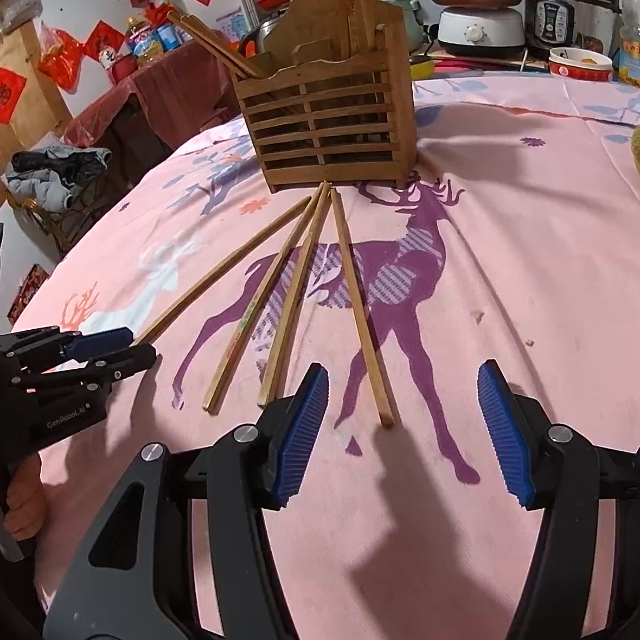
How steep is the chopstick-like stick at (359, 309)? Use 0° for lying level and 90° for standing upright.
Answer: 1°
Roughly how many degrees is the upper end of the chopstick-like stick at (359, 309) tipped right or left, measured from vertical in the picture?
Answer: left by 13°
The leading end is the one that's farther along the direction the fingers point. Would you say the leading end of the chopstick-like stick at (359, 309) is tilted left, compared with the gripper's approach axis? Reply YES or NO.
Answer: YES
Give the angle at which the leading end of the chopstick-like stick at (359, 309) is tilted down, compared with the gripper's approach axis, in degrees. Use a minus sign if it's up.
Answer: -30
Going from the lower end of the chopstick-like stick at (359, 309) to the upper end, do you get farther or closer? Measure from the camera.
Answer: farther
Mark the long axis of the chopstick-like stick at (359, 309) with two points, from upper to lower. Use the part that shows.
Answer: (334, 189) and (388, 428)
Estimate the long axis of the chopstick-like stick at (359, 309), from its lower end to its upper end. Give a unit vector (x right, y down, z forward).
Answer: x=-0.08, y=-0.75, z=0.66
